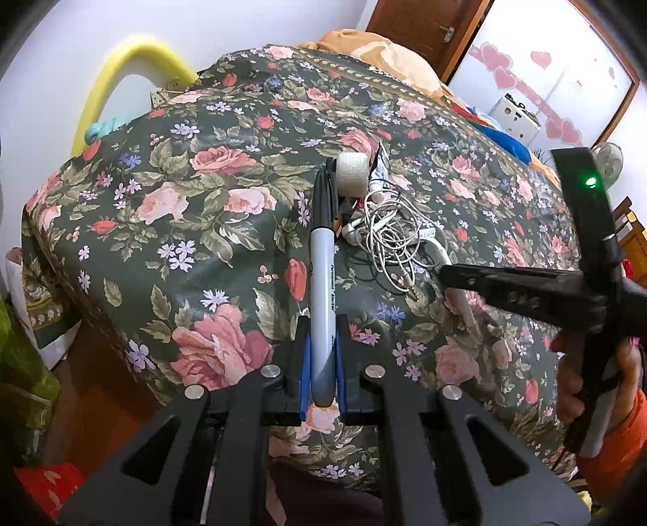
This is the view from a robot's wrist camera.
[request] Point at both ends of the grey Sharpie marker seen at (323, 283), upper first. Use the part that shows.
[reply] (324, 158) and (321, 406)
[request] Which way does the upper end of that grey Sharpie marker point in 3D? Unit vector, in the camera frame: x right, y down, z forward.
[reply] [0.01, -0.90, 0.45]
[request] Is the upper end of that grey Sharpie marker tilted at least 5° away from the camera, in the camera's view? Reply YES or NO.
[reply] YES
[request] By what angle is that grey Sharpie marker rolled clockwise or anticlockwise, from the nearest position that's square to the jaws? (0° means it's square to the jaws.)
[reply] 1° clockwise
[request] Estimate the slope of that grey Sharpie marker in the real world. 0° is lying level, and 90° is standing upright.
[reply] 3°
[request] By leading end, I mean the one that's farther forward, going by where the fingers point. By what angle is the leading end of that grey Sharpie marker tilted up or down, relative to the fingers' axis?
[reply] 48° up
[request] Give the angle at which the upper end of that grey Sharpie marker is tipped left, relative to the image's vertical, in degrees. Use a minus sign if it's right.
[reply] -1
